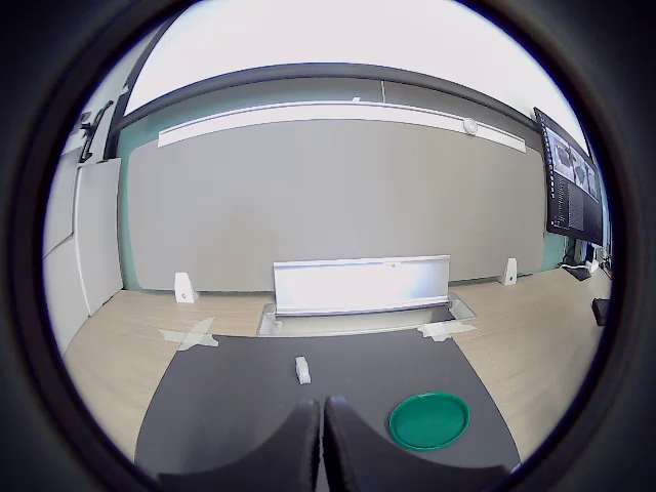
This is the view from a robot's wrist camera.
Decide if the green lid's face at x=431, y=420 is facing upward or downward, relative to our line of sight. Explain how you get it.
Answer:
Normal (right, down, forward): (-0.03, -0.96, -0.28)
Result: up
